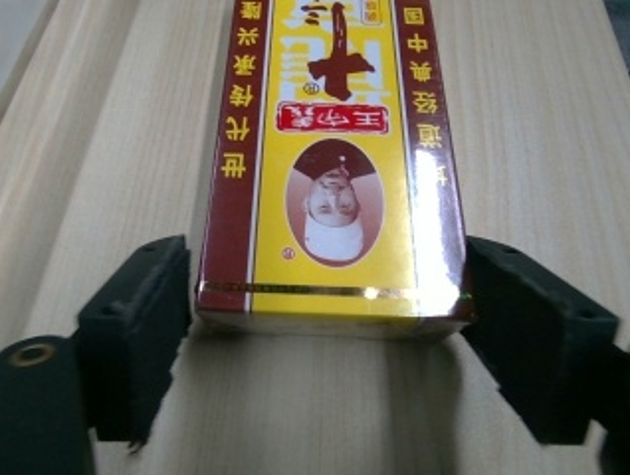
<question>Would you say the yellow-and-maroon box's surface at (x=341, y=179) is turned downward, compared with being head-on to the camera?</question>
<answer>no</answer>
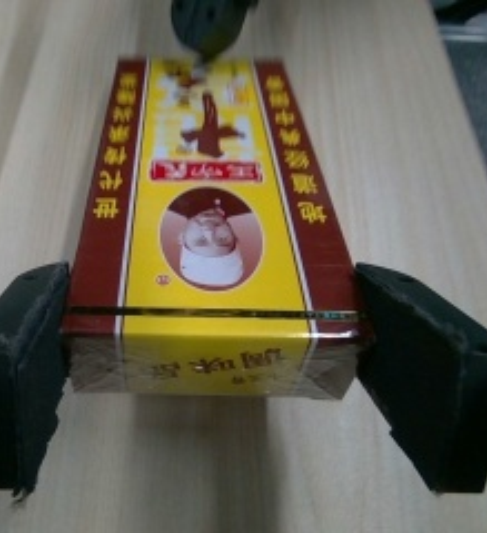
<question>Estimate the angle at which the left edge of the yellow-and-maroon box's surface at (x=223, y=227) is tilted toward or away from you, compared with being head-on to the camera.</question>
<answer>toward me by 7 deg</answer>
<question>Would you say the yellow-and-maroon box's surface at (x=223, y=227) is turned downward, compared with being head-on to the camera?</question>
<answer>no</answer>
